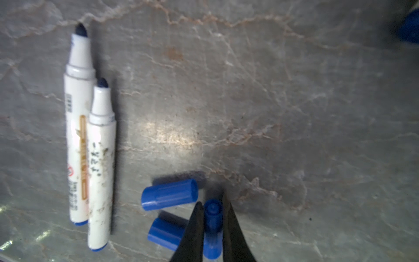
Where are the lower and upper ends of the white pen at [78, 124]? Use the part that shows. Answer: [77, 226] and [79, 22]
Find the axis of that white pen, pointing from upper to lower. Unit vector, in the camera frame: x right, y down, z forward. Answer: [-0.27, 0.91, 0.33]
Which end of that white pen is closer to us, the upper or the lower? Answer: Upper.
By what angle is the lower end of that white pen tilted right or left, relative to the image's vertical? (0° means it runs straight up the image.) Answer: Left by 1°.
